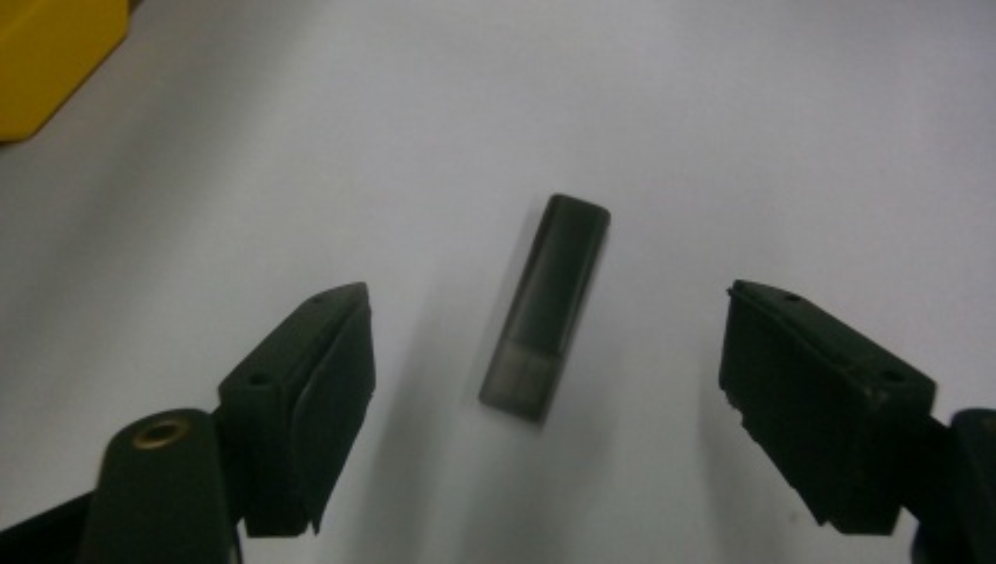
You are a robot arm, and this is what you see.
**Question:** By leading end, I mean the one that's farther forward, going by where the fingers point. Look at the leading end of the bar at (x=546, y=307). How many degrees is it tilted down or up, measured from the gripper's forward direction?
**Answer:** up by 49 deg

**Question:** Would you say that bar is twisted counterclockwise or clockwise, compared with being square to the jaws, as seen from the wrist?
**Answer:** clockwise

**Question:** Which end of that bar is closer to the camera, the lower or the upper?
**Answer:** lower

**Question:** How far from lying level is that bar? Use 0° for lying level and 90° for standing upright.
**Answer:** 3 deg

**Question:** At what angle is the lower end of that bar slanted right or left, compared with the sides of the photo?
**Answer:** left by 17 deg

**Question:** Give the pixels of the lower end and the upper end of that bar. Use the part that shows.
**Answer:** (x=512, y=415) and (x=580, y=199)

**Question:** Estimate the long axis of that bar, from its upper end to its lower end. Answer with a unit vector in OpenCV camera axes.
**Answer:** [-0.31, 0.87, -0.37]

